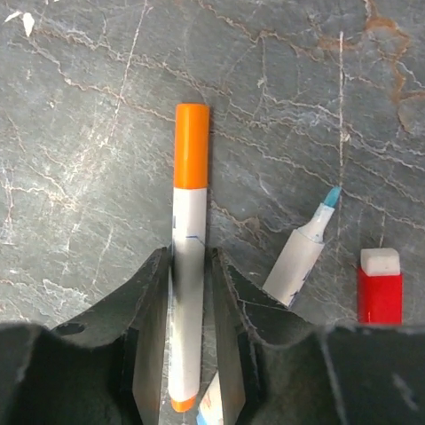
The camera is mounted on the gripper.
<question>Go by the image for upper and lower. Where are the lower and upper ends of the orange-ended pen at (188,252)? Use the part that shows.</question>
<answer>(183,412) and (194,103)</answer>
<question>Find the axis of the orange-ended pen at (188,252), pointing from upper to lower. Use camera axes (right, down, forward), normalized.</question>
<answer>[-0.05, 0.98, 0.18]</answer>
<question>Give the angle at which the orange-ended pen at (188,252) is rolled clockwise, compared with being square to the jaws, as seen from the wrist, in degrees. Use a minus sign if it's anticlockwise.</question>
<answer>3</answer>
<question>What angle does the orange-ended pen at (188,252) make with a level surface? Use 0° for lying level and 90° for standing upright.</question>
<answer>0 deg.</answer>
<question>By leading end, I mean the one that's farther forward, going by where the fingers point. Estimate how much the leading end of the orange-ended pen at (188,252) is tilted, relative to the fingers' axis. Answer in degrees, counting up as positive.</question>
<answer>50</answer>
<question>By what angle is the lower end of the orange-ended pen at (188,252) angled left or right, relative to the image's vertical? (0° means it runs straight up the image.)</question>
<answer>2 deg left.</answer>
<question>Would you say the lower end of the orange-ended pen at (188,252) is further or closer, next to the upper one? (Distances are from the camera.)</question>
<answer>Further.</answer>
